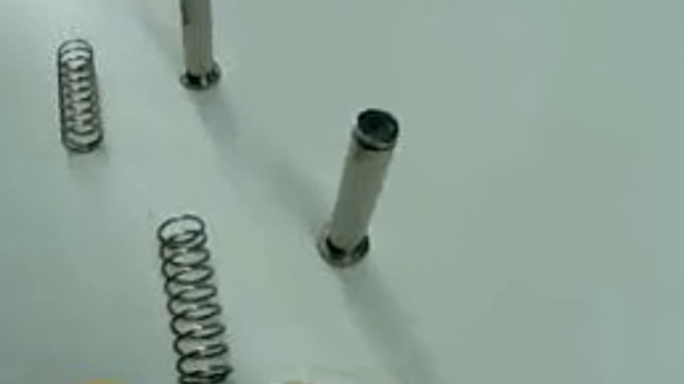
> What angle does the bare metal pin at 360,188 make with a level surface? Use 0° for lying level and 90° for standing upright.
89 degrees
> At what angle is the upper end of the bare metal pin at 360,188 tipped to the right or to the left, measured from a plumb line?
1 degree left
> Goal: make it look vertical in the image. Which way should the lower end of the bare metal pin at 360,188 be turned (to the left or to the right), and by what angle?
Turn it 16 degrees right
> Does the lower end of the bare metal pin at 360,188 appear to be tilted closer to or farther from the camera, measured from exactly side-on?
Farther
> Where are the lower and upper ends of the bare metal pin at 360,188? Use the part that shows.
337,265 and 381,110
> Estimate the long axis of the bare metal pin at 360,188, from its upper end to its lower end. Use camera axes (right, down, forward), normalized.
(-0.14, 0.57, 0.81)
